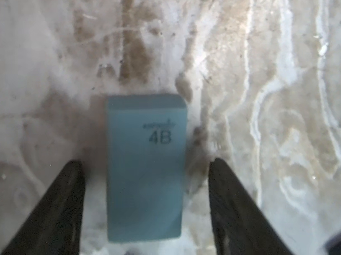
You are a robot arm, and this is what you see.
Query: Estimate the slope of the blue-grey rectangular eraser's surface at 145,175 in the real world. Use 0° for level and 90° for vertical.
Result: 0 deg.
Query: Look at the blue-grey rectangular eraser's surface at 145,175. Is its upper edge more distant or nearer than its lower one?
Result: Nearer.
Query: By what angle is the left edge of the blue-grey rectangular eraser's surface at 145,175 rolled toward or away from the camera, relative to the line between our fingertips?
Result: Toward by 5 deg.
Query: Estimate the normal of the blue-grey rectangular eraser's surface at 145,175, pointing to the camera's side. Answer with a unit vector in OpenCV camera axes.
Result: [0.16, 0.53, -0.83]
